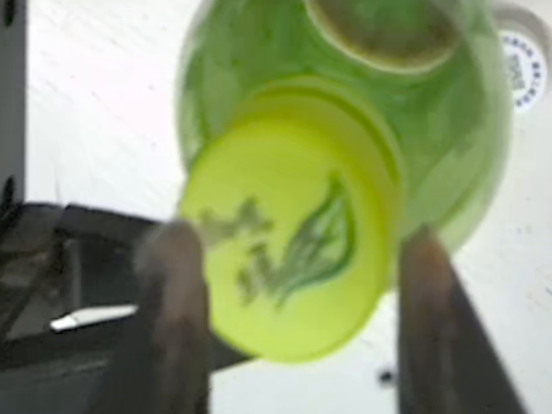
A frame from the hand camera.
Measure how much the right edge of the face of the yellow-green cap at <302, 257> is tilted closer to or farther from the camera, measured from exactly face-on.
3 deg closer

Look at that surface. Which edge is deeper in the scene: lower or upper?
Lower

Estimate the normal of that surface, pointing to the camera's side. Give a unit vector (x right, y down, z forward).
x=-0.08, y=0.35, z=-0.93

